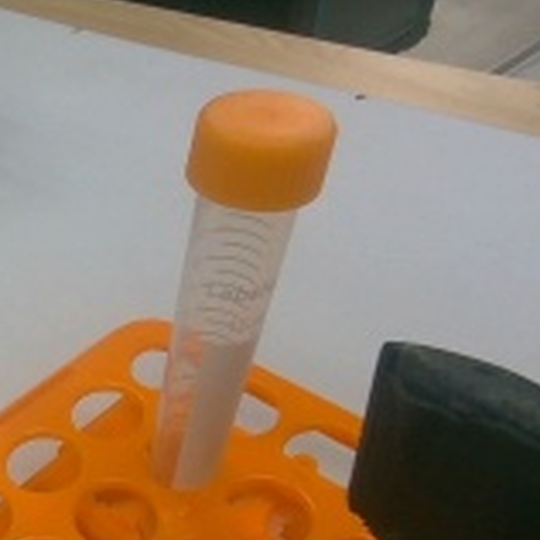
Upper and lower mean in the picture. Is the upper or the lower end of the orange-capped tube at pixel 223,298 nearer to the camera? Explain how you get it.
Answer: Ends: upper 273,92; lower 175,487
Axis, lower to upper (right, down, forward): x=0.20, y=-0.79, z=-0.58
Result: Upper.
